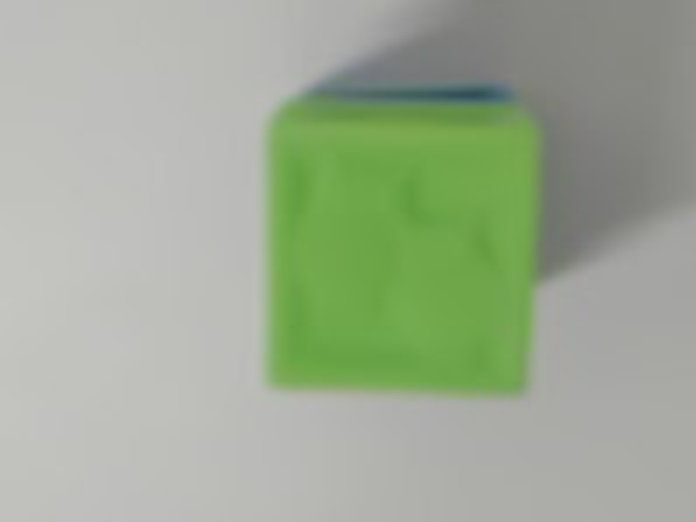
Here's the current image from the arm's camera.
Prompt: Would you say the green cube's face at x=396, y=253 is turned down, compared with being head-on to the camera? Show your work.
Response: Normal (right, down, forward): (0.00, 0.15, -0.99)
Result: yes

